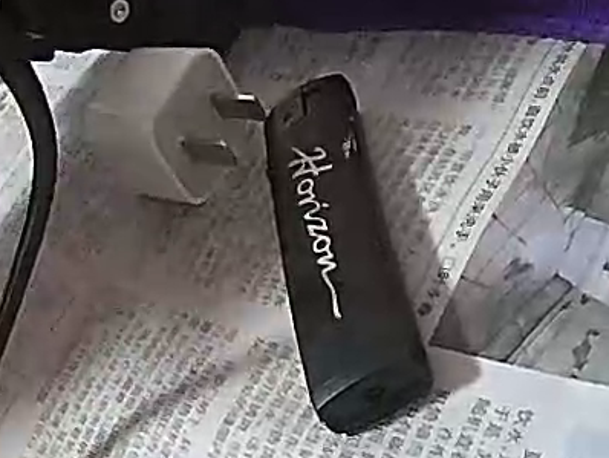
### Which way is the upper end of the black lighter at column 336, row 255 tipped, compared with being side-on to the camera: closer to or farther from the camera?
farther

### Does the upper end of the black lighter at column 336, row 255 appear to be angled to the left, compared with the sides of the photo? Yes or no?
yes

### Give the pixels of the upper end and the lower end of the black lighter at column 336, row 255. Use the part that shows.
column 300, row 81 and column 385, row 426

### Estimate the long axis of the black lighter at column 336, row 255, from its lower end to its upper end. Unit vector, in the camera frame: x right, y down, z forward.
(-0.15, -0.66, 0.74)

